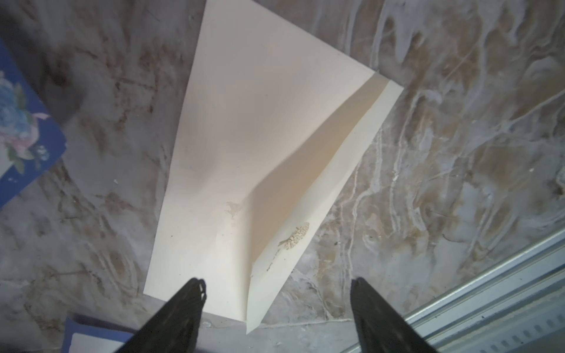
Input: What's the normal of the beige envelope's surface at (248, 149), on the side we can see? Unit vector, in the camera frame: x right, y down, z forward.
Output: x=0.03, y=0.43, z=-0.90
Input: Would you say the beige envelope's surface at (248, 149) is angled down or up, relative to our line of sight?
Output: down
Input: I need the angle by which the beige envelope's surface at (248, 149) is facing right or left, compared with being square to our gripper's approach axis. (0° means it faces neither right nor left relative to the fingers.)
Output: right by 1°
